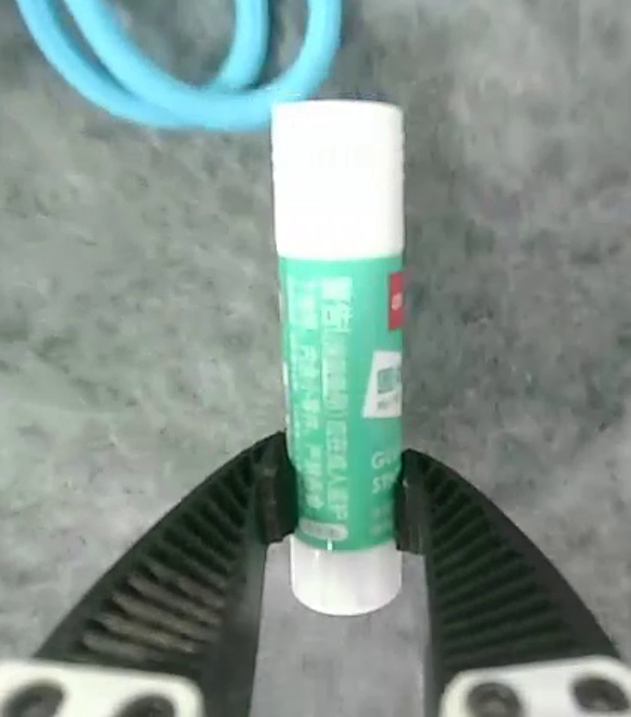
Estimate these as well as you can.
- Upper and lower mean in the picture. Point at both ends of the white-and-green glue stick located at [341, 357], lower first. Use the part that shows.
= [343, 615] and [338, 99]
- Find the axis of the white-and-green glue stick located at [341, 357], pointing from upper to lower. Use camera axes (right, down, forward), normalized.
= [0.02, 0.94, 0.33]
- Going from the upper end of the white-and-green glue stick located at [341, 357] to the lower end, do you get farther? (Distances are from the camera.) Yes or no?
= Yes.
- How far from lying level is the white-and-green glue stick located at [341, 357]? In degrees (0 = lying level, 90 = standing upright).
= 2°.
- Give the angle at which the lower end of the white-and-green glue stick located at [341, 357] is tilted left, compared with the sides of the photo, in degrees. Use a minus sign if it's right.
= -1
